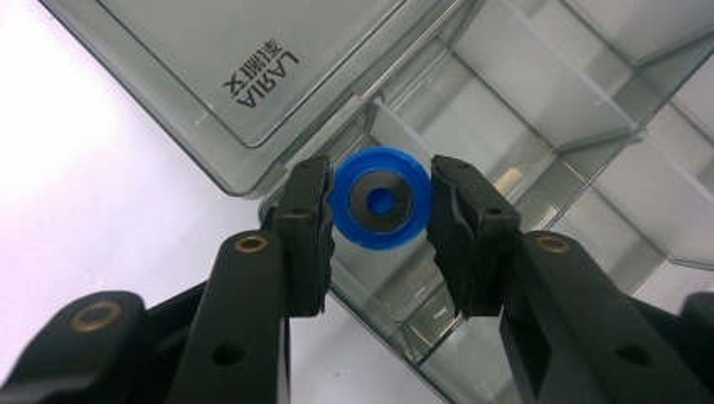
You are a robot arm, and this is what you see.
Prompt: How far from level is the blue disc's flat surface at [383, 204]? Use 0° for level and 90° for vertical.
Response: 5 degrees

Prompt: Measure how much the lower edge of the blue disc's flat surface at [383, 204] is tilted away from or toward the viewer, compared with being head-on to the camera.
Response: 4 degrees away from the viewer

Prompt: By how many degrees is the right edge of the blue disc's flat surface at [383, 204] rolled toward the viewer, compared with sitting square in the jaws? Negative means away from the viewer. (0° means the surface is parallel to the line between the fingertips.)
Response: -1

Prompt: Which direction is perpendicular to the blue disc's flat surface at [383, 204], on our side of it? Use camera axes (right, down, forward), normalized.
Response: [0.02, 0.05, -1.00]

